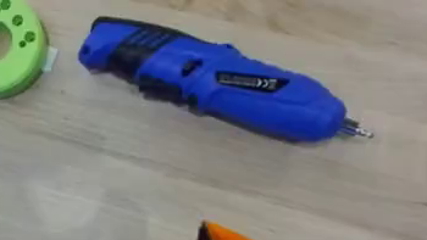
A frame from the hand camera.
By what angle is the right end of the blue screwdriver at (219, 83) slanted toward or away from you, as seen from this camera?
Toward by 2°
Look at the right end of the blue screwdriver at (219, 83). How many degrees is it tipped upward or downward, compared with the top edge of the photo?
Down by 20°
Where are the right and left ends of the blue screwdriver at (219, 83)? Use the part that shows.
(370, 140) and (85, 33)
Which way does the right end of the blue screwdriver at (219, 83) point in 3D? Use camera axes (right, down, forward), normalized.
x=0.92, y=0.39, z=-0.02
